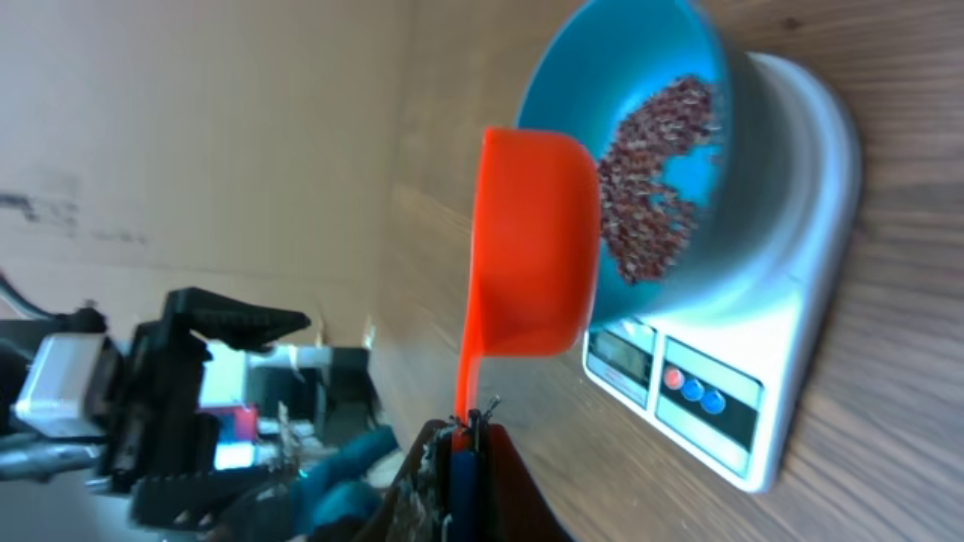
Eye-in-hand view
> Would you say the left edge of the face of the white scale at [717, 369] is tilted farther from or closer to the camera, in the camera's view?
farther
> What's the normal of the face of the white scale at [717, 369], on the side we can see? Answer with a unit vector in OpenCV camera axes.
[-0.91, 0.02, -0.41]
